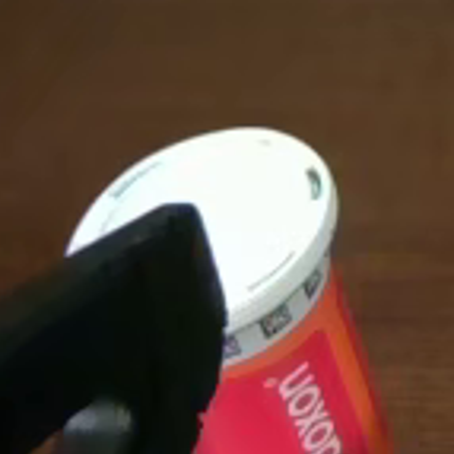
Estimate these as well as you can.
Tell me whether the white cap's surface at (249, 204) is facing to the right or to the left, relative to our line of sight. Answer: To the left
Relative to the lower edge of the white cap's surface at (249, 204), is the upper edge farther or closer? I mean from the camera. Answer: Farther
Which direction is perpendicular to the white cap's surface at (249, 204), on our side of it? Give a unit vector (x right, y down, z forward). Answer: (-0.23, -0.64, -0.73)
